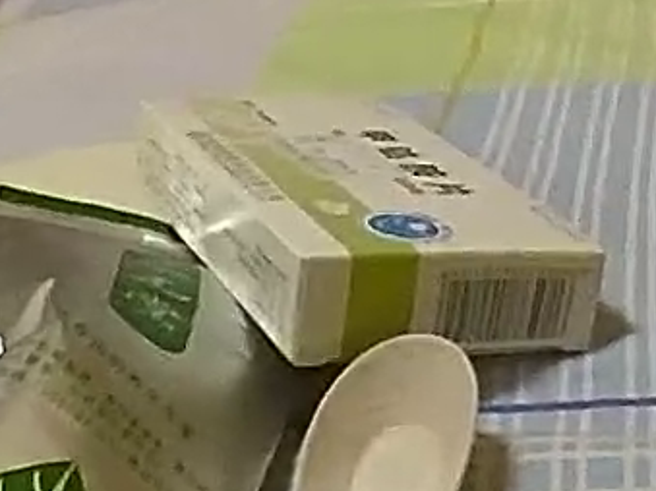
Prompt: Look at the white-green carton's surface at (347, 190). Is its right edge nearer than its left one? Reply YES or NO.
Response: NO

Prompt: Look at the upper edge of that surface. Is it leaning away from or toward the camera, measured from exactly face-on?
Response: Away

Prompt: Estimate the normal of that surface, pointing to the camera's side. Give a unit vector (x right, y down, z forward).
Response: (0.10, -0.93, -0.36)

